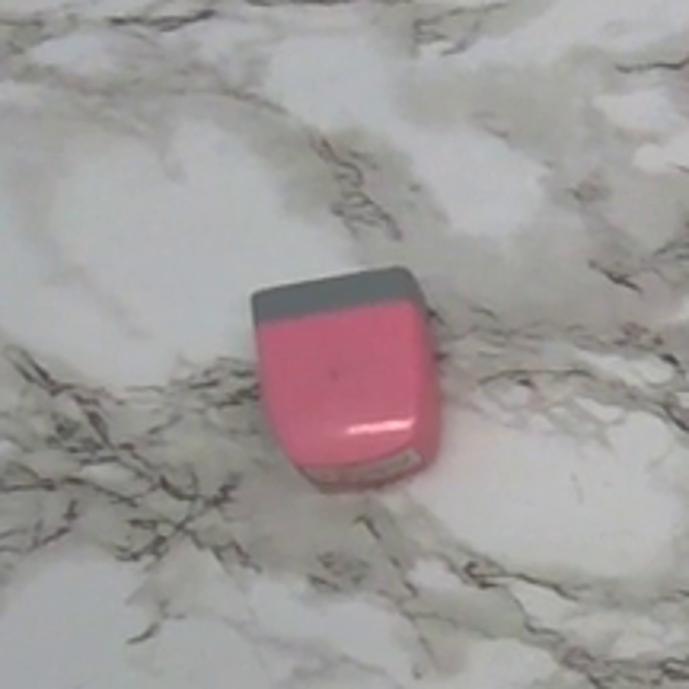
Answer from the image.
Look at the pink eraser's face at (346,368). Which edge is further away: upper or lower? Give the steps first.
Normal (right, down, forward): (-0.28, -0.41, -0.87)
Result: upper
